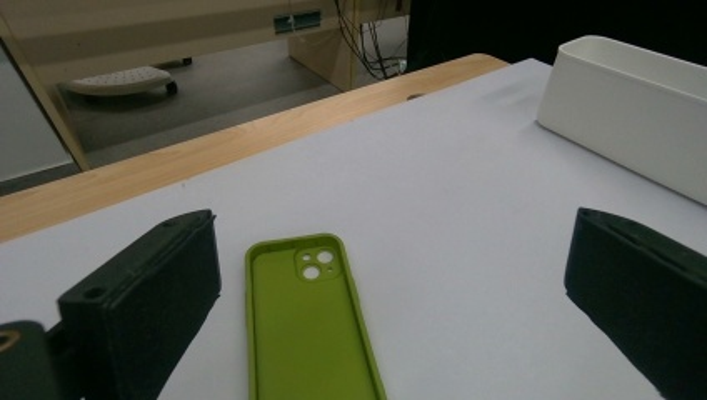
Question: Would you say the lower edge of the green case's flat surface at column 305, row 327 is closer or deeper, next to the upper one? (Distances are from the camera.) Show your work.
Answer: Normal (right, down, forward): (0.07, -0.74, -0.67)
Result: Closer

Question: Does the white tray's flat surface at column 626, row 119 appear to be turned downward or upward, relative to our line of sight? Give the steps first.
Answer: Normal (right, down, forward): (-0.79, 0.42, -0.45)
Result: Downward

